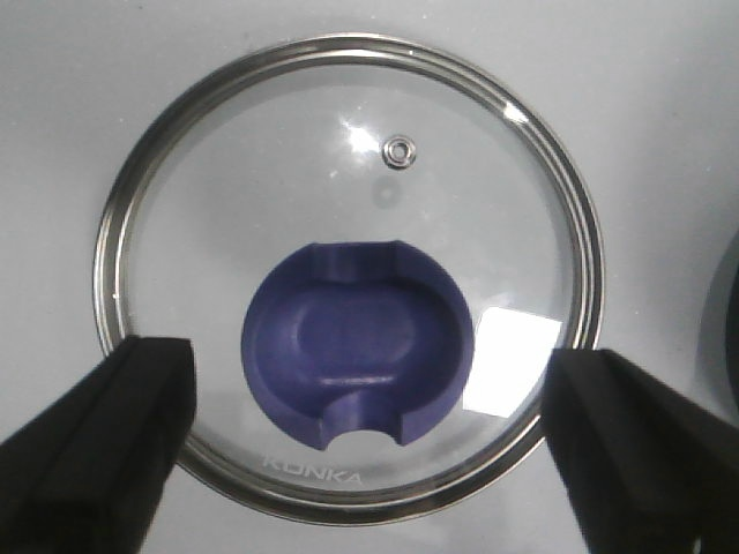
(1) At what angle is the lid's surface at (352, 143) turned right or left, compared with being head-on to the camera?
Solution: 1 degree right
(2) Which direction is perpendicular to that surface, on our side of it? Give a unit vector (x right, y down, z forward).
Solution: (0.04, 0.25, -0.97)
